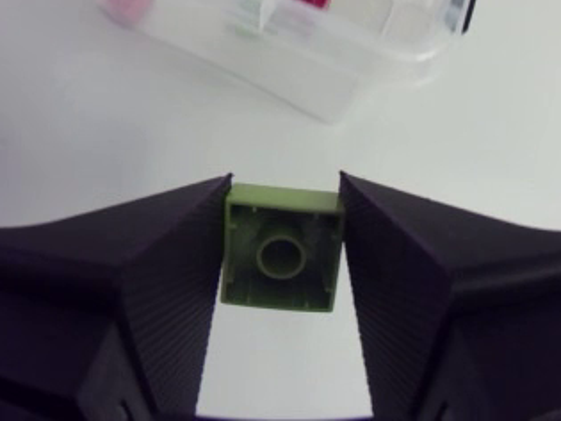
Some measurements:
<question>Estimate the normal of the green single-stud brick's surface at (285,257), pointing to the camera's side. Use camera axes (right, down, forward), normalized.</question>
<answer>[-0.03, 0.39, -0.92]</answer>
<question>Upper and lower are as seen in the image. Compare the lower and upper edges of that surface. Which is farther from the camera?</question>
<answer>Lower</answer>
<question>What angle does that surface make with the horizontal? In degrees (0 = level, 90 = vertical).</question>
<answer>27 degrees</answer>
